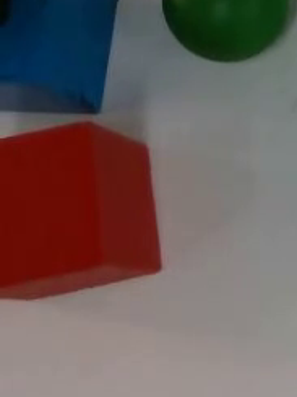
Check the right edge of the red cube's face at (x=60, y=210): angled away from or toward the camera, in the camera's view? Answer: toward the camera
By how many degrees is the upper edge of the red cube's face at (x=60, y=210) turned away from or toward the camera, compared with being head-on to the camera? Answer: 10° away from the camera
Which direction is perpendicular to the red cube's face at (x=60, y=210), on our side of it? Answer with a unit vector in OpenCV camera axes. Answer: x=-0.33, y=-0.17, z=-0.93
